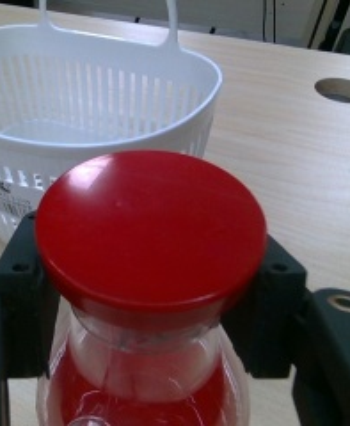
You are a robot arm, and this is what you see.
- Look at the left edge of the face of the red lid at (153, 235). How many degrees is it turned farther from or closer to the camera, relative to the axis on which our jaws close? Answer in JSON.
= {"direction": "farther", "degrees": 1}
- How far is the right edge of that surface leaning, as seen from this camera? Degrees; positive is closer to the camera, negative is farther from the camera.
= -7
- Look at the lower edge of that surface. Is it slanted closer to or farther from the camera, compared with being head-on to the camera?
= closer
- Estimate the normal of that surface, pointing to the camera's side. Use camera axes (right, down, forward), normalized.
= [0.12, -0.75, -0.65]
